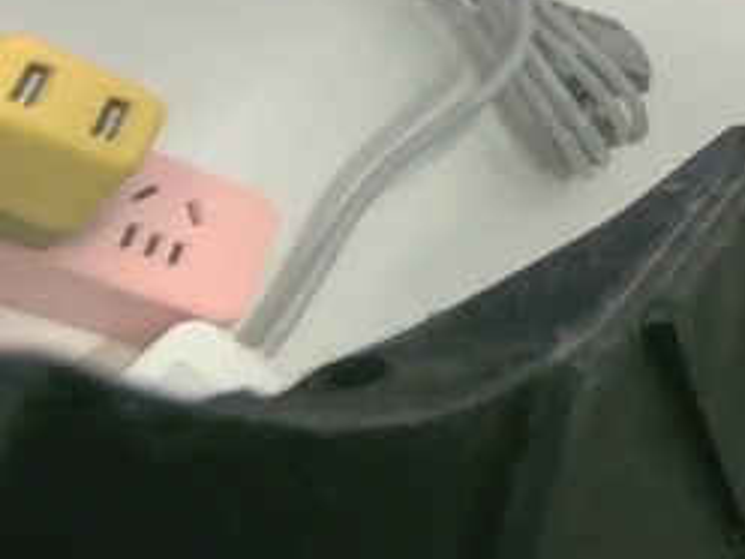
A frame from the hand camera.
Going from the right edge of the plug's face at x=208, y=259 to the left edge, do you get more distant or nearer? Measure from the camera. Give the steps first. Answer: Normal (right, down, forward): (0.53, -0.39, -0.75)
Result: Nearer.
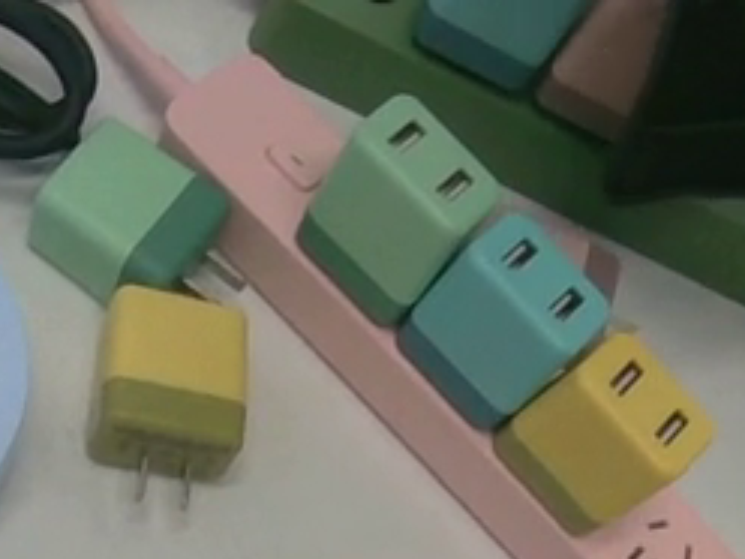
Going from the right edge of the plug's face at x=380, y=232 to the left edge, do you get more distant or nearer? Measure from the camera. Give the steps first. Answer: Normal (right, down, forward): (-0.57, 0.45, -0.68)
Result: More distant.
